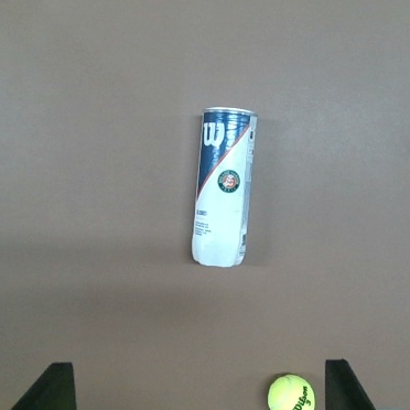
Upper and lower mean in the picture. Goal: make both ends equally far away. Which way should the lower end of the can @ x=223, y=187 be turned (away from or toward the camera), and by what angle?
turn it toward the camera by 3°

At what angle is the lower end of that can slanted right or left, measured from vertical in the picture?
left by 6°

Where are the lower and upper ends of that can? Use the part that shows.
x=215, y=266 and x=231, y=107

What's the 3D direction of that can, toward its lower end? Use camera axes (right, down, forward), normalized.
[-0.09, 0.99, 0.09]

